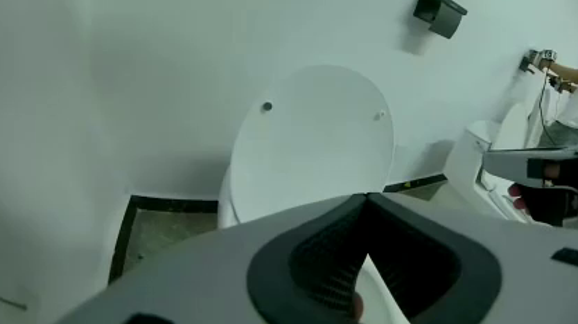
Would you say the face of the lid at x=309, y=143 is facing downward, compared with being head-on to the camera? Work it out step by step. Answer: Normal (right, down, forward): [0.23, 0.50, -0.84]
Result: yes
